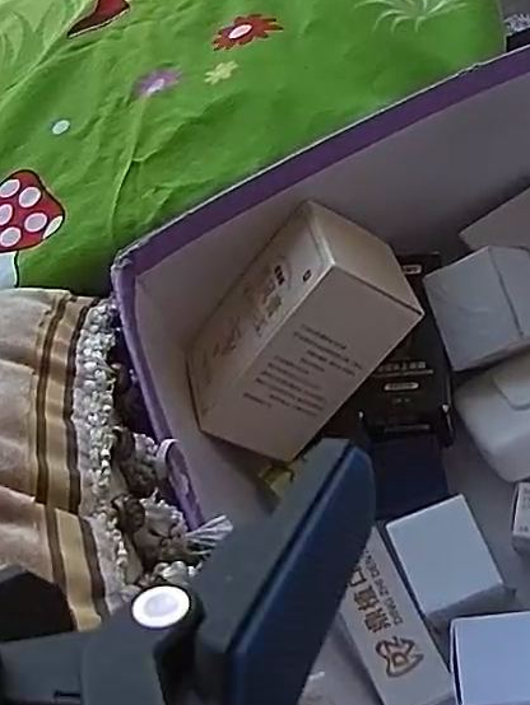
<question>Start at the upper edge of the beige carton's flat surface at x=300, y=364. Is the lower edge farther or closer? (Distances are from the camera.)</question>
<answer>farther</answer>
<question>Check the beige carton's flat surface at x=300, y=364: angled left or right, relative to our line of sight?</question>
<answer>right</answer>
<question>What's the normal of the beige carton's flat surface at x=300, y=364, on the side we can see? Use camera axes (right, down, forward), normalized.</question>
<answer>[0.16, 0.61, -0.78]</answer>
